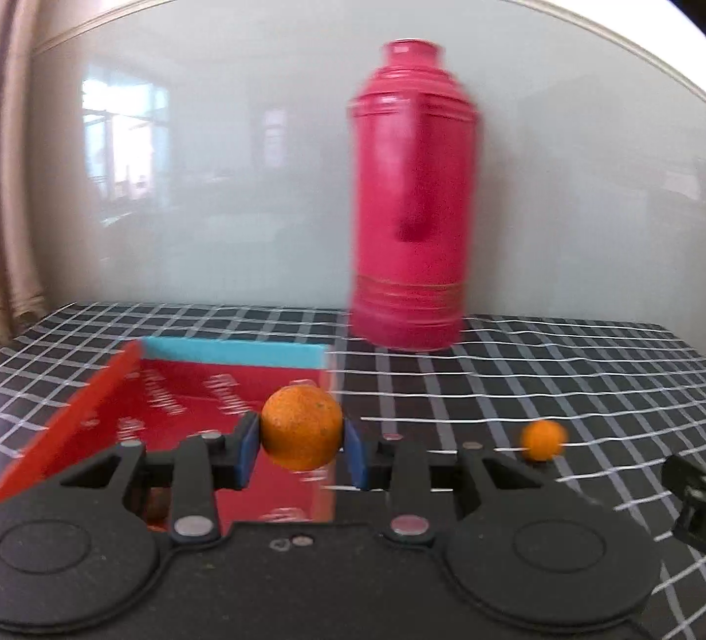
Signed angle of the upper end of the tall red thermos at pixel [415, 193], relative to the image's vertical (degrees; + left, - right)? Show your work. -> Ends: upper [413, 39]; lower [403, 350]
Result: -2
